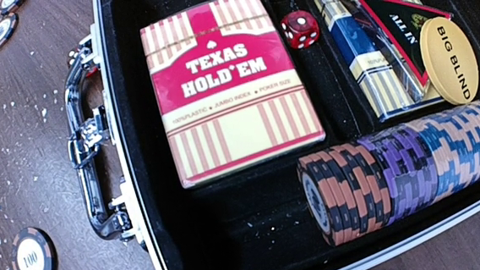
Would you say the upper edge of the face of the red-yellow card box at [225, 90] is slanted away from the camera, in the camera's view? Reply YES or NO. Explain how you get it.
Normal (right, down, forward): [-0.08, -0.28, -0.96]
Result: YES

